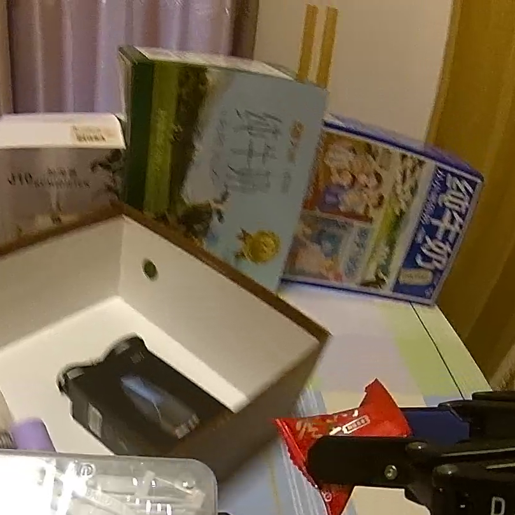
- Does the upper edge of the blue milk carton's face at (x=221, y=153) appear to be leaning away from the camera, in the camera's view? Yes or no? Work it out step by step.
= Normal (right, down, forward): x=0.31, y=0.54, z=-0.78
Result: no
